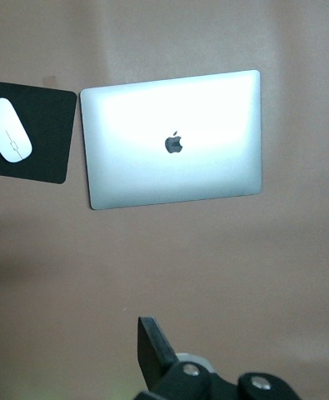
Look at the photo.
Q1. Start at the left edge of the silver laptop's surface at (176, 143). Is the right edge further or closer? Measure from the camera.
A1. further

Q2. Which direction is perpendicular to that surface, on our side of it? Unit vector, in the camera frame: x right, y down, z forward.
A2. (0.26, 0.15, -0.95)

